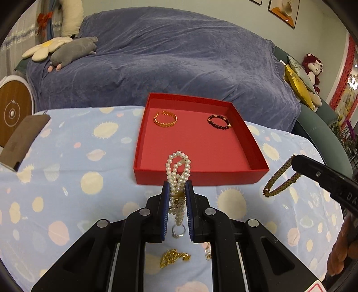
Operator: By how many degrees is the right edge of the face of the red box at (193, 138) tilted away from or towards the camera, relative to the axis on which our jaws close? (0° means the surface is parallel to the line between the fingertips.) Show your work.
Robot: Normal (right, down, forward): (0.15, -0.66, -0.73)
Line between the fingertips: (1.00, 0.01, 0.01)
Result: away from the camera by 8 deg
